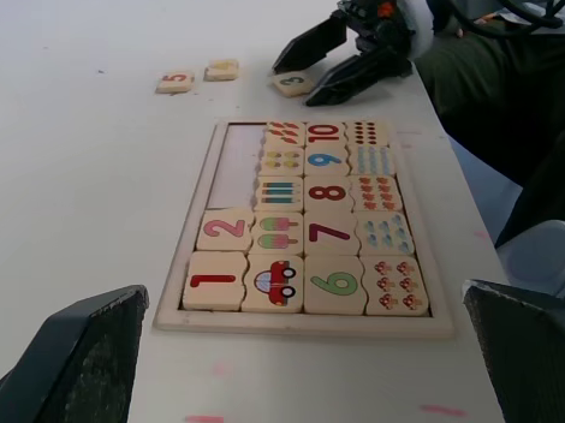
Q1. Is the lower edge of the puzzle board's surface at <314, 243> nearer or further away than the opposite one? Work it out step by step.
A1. Normal (right, down, forward): x=-0.01, y=-0.80, z=-0.61
Result: nearer

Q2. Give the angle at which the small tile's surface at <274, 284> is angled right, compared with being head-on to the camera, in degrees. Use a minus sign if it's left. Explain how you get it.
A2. Normal (right, down, forward): x=-0.01, y=-0.80, z=-0.60
Result: -1

